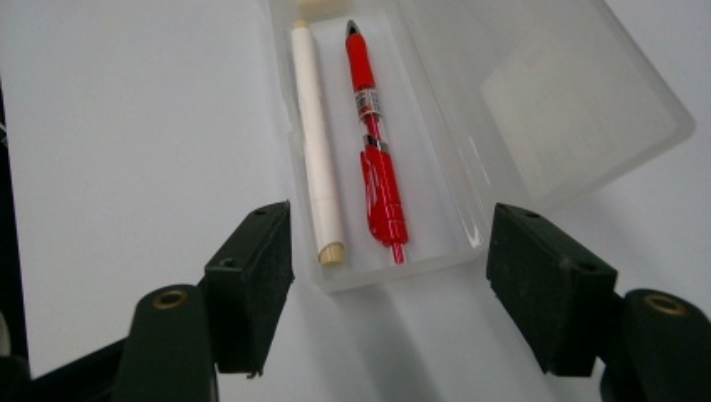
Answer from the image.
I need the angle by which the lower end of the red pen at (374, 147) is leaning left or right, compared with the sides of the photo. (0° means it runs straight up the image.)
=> right by 9°
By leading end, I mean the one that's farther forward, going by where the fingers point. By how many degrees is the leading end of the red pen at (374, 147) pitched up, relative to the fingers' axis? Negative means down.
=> 48
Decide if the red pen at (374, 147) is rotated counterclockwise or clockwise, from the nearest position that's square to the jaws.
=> counterclockwise
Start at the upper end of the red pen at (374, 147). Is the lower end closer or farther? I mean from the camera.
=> closer
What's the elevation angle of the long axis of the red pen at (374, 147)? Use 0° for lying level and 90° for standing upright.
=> 1°
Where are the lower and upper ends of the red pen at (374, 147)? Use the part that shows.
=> (394, 264) and (353, 20)
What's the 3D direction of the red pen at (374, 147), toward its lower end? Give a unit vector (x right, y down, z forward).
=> (0.12, 0.91, -0.40)
